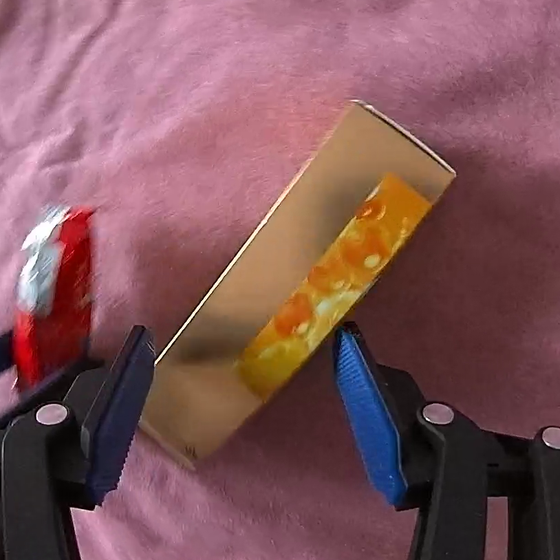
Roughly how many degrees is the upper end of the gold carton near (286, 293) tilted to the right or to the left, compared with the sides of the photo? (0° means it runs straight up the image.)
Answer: right by 39°
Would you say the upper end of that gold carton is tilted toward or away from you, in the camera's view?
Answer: toward
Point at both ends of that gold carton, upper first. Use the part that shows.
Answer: (409, 132) and (154, 445)
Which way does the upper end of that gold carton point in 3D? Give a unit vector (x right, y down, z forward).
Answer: [0.60, -0.76, -0.25]
